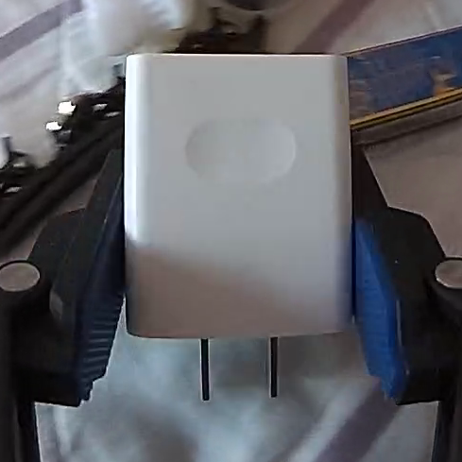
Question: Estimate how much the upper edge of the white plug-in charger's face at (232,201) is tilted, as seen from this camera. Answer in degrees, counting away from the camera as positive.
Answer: -2

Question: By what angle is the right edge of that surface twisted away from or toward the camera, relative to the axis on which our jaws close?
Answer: 1° away from the camera.

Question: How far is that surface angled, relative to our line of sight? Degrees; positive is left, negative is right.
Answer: -2

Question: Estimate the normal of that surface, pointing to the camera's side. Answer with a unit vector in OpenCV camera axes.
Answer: x=0.03, y=0.08, z=-1.00

